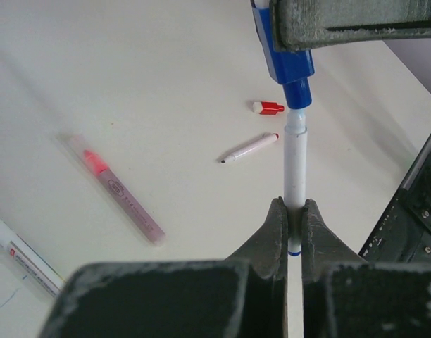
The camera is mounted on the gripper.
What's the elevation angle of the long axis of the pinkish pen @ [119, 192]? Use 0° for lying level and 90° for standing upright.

3 degrees

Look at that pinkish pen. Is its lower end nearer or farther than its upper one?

nearer

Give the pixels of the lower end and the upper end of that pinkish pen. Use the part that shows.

[161, 241] and [72, 137]

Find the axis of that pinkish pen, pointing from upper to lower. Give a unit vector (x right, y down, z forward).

(0.64, 0.74, -0.24)

